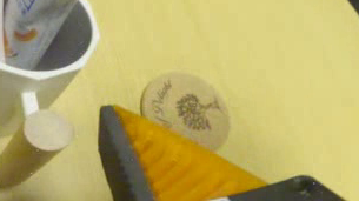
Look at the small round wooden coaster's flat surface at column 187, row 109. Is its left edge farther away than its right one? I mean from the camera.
no
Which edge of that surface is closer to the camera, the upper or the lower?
lower
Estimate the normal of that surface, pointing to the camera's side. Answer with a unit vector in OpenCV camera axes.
[0.57, -0.42, -0.71]
